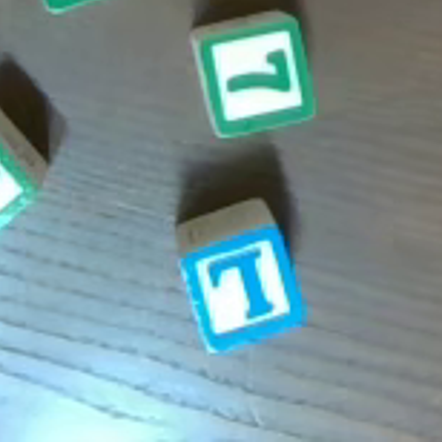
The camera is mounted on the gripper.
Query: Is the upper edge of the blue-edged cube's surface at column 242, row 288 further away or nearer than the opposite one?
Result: nearer
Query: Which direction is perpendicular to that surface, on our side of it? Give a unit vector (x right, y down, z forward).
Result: x=0.06, y=0.29, z=-0.96
